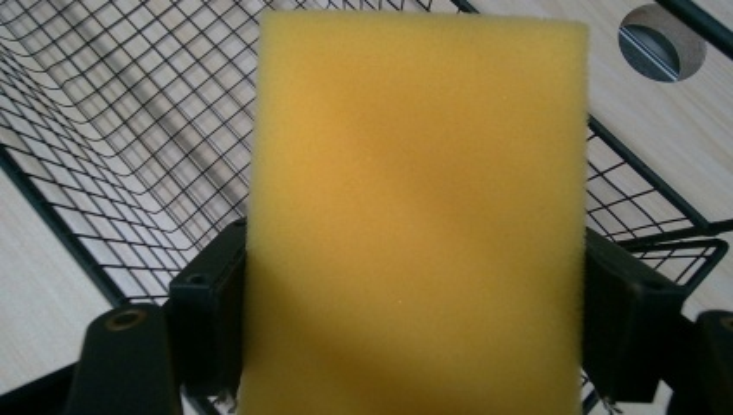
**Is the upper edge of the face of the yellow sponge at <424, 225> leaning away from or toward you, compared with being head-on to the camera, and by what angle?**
toward by 5°

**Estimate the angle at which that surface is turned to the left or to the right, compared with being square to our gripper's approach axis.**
0°

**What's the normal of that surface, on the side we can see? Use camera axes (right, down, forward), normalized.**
[0.00, 0.04, -1.00]

